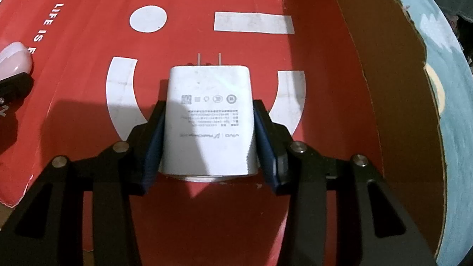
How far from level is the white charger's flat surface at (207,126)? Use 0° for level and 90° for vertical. 4 degrees
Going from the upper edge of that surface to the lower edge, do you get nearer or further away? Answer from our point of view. Nearer
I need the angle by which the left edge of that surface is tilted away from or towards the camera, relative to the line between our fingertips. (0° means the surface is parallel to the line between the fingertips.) Away by 2 degrees
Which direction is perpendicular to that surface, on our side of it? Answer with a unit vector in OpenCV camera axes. x=0.08, y=-0.32, z=-0.94
